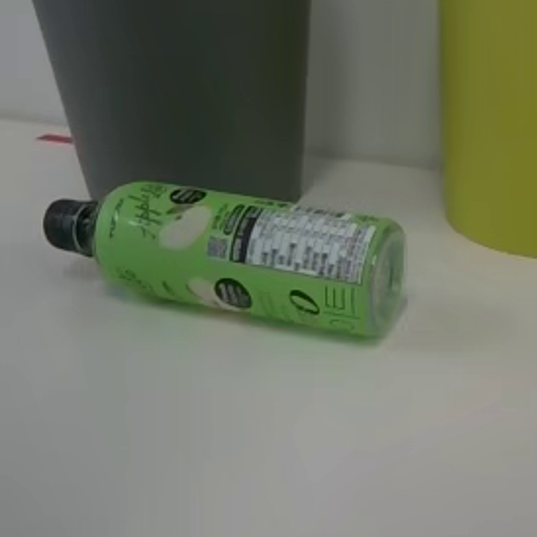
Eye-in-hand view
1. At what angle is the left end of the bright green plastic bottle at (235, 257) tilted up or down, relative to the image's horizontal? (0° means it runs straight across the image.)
10 deg up
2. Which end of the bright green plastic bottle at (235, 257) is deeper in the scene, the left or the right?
left
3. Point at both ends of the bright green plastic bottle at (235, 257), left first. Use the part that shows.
(44, 223) and (403, 288)
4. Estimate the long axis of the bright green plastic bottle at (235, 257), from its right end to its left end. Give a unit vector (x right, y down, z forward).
[-0.89, -0.15, 0.43]
